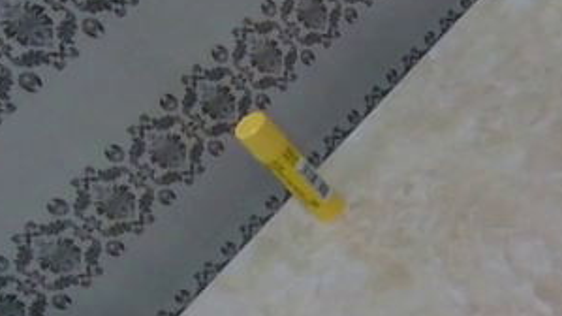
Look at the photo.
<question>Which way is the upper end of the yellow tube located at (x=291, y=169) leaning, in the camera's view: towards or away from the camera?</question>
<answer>towards</answer>
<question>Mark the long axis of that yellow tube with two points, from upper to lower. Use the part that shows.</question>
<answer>(x=243, y=118) and (x=337, y=217)</answer>
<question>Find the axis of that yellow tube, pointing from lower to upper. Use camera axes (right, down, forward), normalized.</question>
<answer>[-0.58, -0.64, -0.51]</answer>
